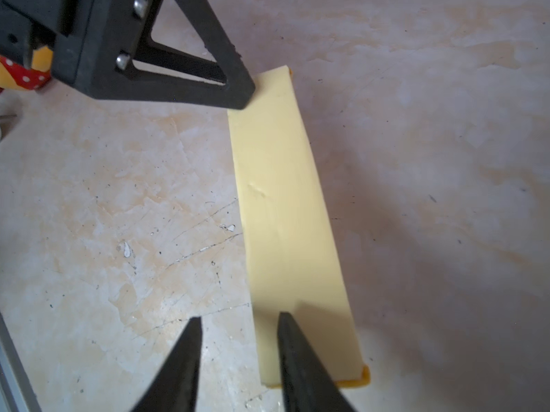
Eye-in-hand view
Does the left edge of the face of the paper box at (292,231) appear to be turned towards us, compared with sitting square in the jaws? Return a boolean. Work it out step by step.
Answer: Normal (right, down, forward): [-0.06, -0.30, -0.95]
Line between the fingertips: [0.99, -0.01, 0.17]
Result: False
